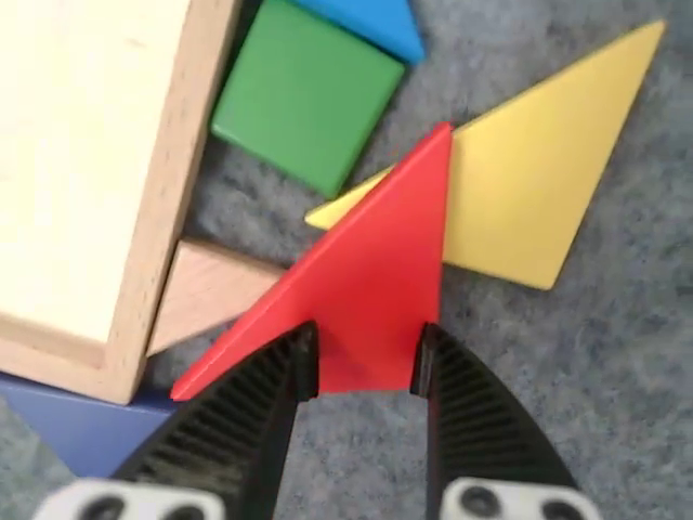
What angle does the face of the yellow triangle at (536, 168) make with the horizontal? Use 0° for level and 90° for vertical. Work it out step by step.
Normal (right, down, forward): [-0.01, 0.33, -0.95]
Up: [0.02, 0.29, -0.96]
Result: 3°.
